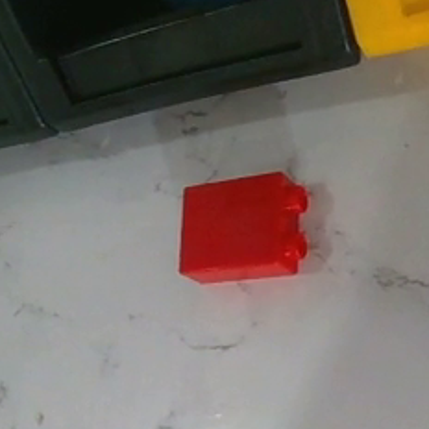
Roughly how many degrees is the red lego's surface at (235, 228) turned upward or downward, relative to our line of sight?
19 deg up.
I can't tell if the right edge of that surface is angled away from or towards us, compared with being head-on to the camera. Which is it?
Towards.
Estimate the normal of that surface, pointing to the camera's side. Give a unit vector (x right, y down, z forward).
x=-0.50, y=-0.30, z=-0.81
